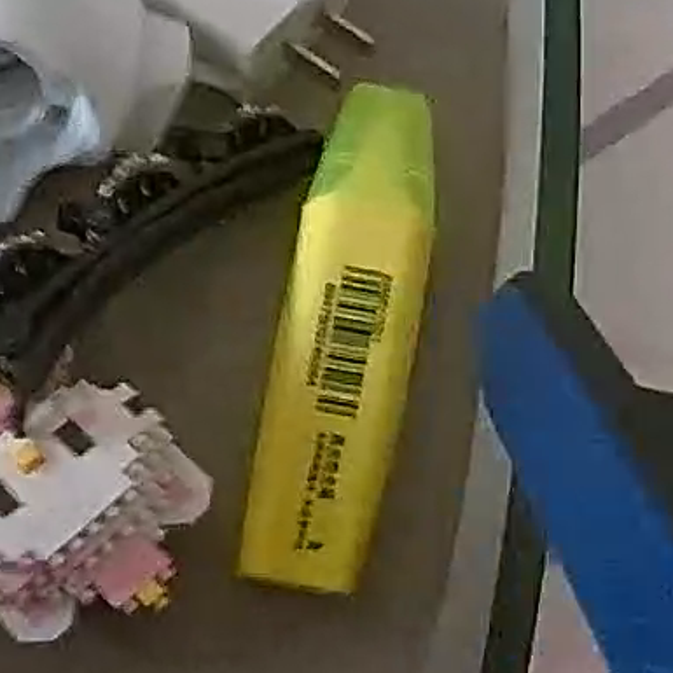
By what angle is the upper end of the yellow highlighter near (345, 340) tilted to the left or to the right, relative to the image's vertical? Right by 10 degrees
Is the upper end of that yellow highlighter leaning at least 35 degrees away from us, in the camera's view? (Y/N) N
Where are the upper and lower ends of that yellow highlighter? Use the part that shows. (383, 84) and (295, 593)
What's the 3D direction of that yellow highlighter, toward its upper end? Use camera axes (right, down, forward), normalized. (0.15, -0.94, 0.32)
